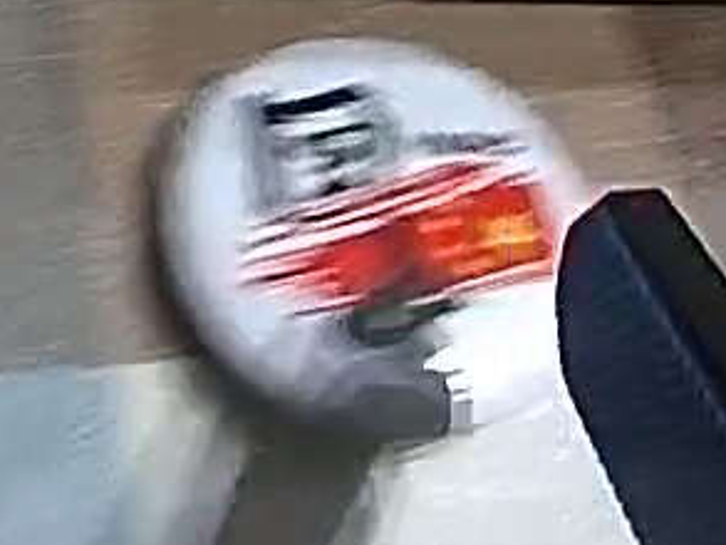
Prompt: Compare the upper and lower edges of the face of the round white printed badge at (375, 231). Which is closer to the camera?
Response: the lower edge

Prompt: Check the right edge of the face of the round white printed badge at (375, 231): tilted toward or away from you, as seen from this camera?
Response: away from me

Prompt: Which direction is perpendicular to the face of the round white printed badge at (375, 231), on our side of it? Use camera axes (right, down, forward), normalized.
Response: x=0.28, y=-0.37, z=-0.89

